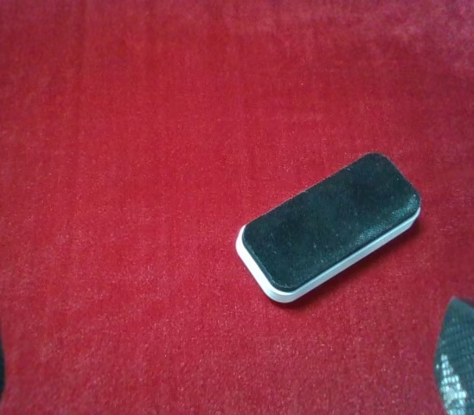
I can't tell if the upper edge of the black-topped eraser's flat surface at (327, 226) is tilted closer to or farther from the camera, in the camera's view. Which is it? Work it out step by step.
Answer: Normal (right, down, forward): [0.08, -0.43, -0.90]
Result: Farther
